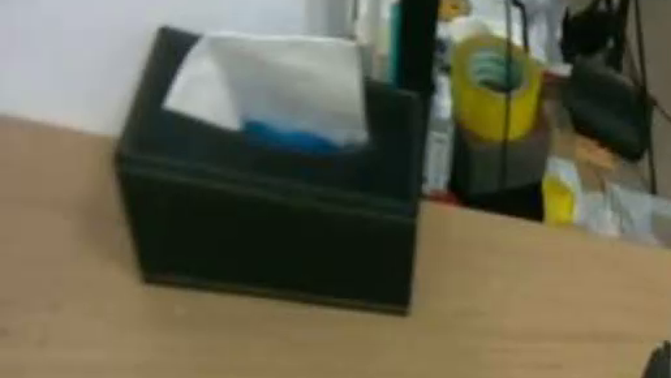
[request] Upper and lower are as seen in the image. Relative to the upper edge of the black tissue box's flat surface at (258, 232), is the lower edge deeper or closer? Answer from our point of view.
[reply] Deeper
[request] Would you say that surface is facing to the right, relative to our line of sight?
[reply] No
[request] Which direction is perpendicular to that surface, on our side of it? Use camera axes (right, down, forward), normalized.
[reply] (-0.11, 0.65, -0.75)
